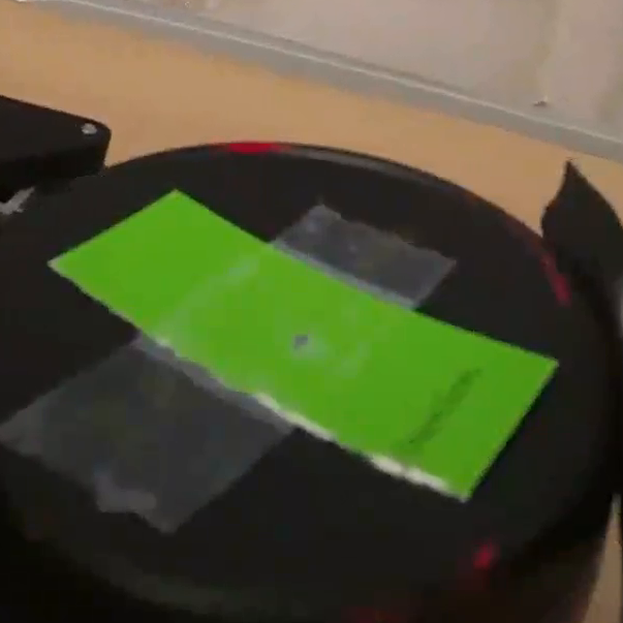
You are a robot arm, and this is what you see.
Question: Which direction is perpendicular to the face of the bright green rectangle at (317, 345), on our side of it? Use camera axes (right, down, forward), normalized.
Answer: [0.04, -0.70, -0.71]

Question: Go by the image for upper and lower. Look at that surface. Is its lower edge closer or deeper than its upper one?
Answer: Closer.

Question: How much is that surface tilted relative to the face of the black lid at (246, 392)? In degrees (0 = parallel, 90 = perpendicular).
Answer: 1°.

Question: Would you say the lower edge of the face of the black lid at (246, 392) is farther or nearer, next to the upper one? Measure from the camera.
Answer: Nearer.

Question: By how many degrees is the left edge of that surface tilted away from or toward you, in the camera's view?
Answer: 1° toward.

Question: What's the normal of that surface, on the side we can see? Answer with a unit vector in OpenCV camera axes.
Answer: [0.05, -0.69, -0.72]

